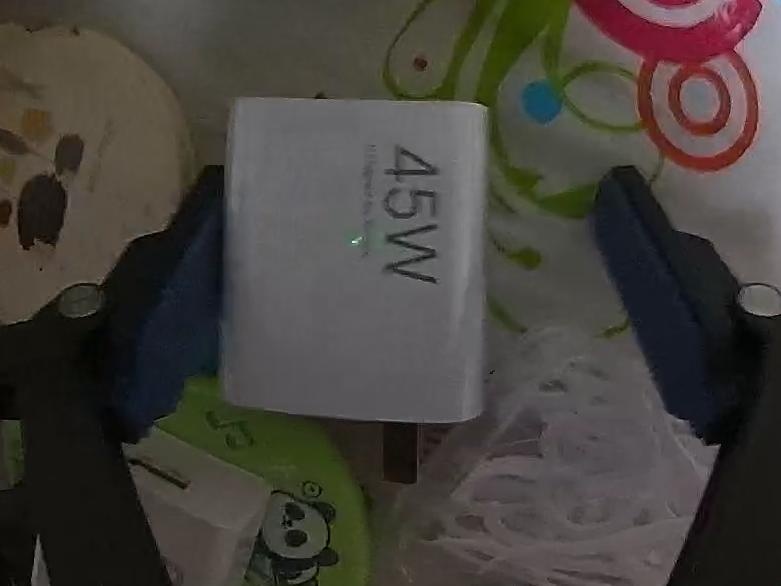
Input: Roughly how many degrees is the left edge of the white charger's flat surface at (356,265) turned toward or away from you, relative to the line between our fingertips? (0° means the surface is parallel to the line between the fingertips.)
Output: 2° away from me
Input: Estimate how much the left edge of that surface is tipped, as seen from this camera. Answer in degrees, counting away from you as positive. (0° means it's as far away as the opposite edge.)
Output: 8
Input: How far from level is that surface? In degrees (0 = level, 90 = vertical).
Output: 2°
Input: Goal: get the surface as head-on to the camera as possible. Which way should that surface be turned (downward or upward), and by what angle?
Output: turn it 5° upward
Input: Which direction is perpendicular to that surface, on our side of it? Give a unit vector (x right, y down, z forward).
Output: (-0.08, 0.14, -0.99)
